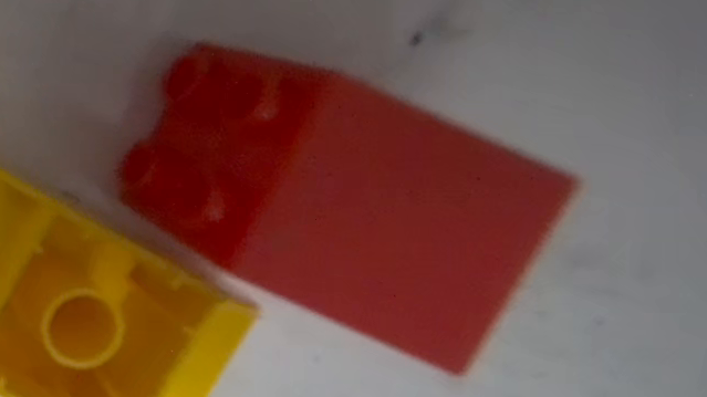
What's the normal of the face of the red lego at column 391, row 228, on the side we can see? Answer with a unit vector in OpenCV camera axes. (0.61, 0.28, -0.74)
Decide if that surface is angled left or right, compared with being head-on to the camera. Right
